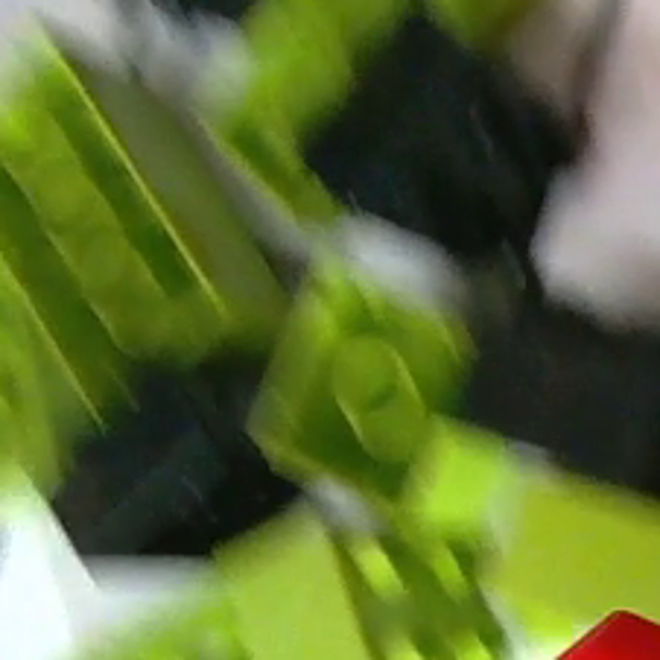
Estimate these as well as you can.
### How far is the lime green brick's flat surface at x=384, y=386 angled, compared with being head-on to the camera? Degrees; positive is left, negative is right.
37

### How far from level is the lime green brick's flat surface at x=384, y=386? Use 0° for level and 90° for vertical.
5 deg.

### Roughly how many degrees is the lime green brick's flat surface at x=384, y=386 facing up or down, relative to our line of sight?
4 deg up.

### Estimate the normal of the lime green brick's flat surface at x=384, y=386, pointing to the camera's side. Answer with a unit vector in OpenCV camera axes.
(-0.63, -0.09, -0.77)

